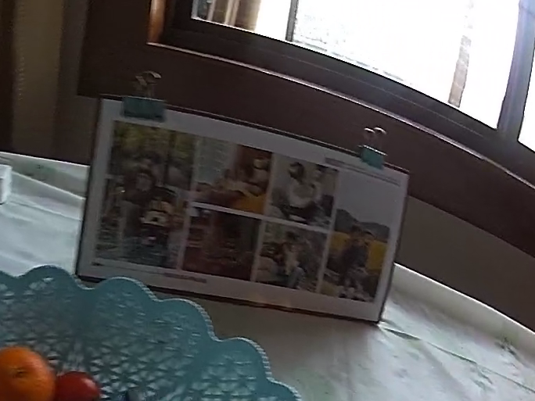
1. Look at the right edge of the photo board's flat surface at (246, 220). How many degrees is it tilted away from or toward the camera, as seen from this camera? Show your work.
Normal (right, down, forward): x=0.39, y=0.07, z=-0.92
Result: Away by 20 degrees.
